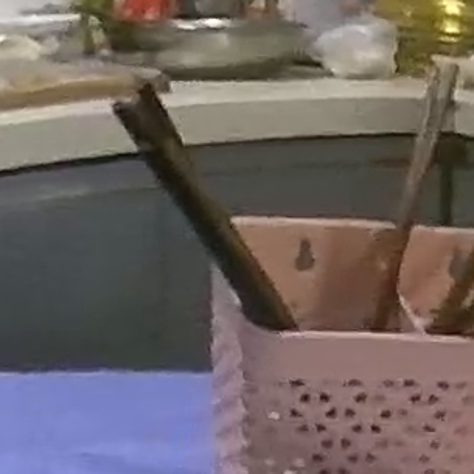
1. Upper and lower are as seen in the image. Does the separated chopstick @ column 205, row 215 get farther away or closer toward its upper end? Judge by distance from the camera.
Closer
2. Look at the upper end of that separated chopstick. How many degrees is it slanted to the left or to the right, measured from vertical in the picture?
33° left
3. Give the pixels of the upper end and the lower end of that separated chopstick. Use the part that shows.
column 124, row 97 and column 281, row 336
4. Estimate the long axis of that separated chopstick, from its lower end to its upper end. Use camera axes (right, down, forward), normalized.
x=-0.35, y=-0.60, z=-0.72
